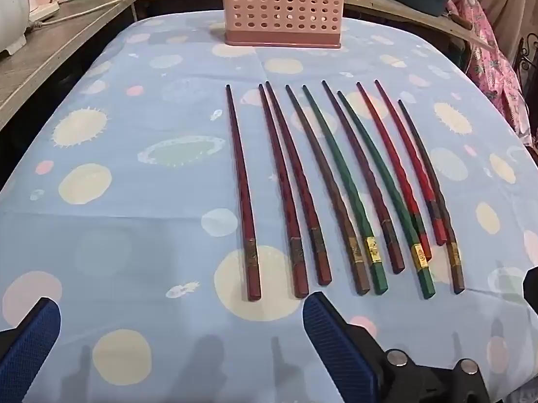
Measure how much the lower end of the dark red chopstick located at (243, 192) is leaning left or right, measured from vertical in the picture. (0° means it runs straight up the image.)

Right by 7°

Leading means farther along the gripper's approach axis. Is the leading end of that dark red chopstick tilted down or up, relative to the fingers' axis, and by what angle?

Up by 37°

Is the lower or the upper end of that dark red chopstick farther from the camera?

Upper

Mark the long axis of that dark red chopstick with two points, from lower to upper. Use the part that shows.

(254, 301) and (227, 84)

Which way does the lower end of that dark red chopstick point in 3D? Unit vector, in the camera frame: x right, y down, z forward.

x=0.14, y=0.77, z=-0.62

